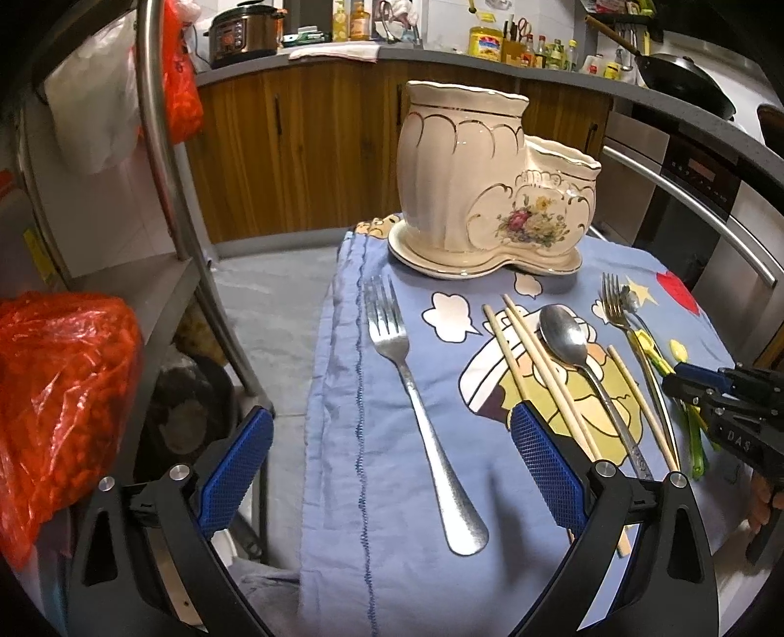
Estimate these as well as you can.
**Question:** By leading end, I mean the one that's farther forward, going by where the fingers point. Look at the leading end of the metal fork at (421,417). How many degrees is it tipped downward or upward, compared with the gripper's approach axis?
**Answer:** upward by 31°

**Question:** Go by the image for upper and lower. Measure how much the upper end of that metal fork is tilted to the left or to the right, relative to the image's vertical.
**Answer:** to the left by 21°

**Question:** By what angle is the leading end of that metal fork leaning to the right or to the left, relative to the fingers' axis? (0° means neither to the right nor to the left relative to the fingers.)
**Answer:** to the left by 18°

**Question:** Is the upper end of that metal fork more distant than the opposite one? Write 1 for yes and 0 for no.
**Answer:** 1

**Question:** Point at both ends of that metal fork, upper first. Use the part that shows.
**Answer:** (369,278) and (474,553)

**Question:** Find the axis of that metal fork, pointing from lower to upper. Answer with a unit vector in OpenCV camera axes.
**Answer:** [-0.27, -0.69, 0.67]

